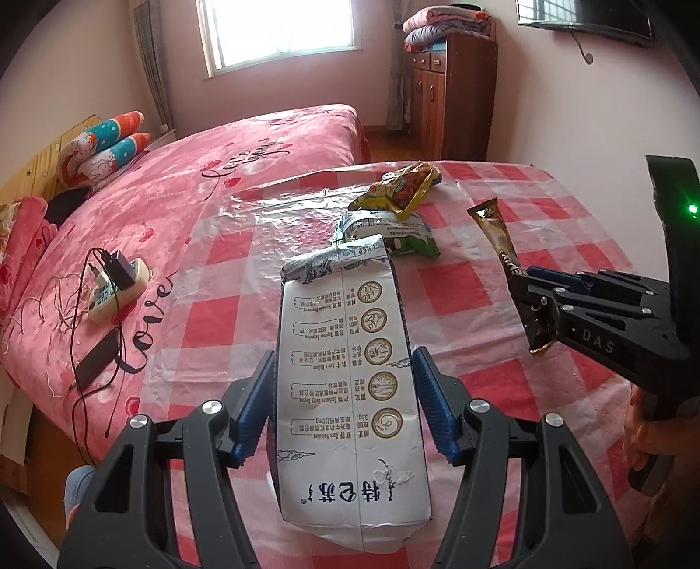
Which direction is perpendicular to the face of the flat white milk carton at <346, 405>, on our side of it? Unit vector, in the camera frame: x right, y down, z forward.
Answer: [-0.18, -0.57, -0.80]
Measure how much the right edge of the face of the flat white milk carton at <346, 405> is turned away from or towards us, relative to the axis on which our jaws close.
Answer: towards by 12 degrees
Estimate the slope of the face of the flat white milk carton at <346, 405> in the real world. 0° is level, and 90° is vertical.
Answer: 8 degrees
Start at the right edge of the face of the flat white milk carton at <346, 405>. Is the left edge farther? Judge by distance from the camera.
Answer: yes
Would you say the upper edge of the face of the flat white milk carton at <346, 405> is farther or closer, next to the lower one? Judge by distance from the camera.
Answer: farther
